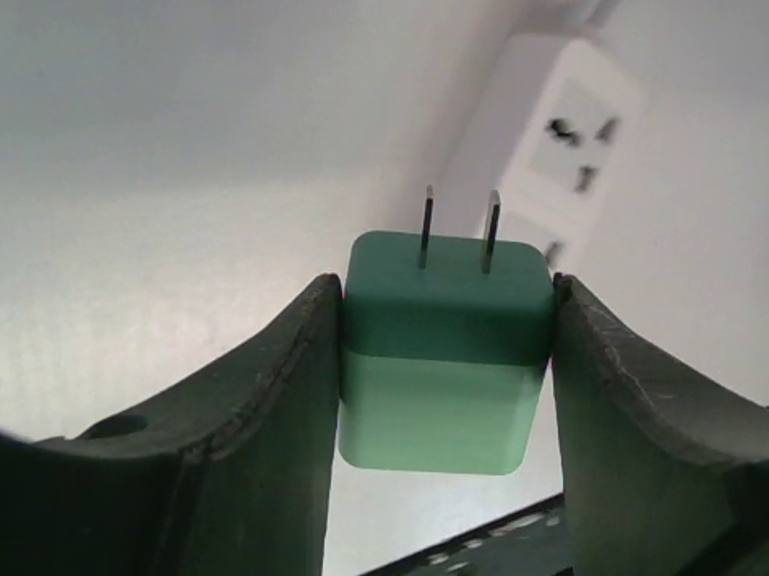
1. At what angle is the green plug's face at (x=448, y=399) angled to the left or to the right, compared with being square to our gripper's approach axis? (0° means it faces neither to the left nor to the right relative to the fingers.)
right by 4°
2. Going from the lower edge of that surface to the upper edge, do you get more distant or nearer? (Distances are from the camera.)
nearer
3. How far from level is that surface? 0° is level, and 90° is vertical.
33°
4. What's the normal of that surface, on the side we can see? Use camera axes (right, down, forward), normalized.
[-0.02, 0.58, -0.81]
